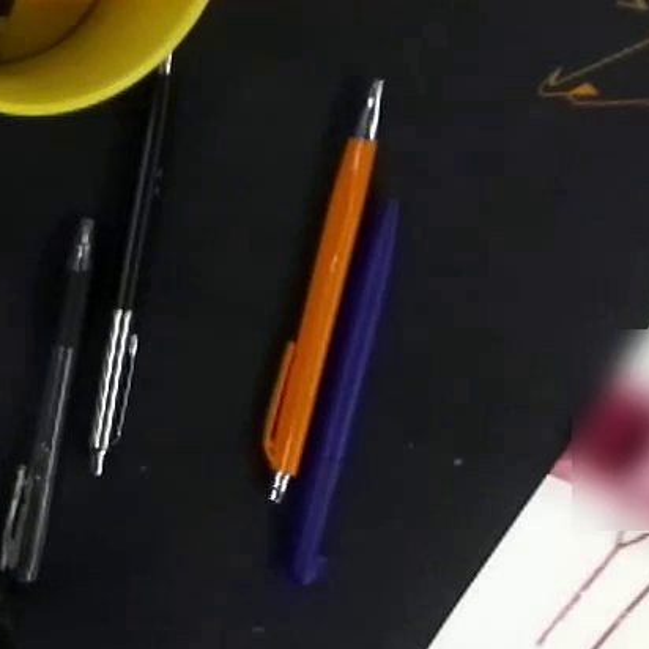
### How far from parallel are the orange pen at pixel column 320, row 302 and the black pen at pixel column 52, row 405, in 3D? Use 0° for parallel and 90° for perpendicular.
3°

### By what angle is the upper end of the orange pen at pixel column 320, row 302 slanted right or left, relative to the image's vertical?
15° right

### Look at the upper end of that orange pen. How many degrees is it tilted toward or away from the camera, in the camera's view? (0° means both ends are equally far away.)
9° toward the camera

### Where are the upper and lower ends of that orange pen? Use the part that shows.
column 380, row 81 and column 267, row 500

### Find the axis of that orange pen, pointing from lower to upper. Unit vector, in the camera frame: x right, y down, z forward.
(0.22, -0.96, -0.17)

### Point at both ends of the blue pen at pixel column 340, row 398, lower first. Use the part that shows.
column 294, row 583 and column 390, row 199

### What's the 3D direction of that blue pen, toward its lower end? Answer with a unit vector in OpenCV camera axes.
(-0.19, 0.97, 0.18)

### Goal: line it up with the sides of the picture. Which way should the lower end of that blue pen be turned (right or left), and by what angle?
Turn it 14° right

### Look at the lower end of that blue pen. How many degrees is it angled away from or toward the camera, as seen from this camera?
14° away from the camera

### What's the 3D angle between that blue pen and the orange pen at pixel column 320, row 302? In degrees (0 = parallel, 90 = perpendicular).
2°

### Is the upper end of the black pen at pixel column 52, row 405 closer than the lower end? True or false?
True

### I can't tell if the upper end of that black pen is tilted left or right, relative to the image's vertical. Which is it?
Right

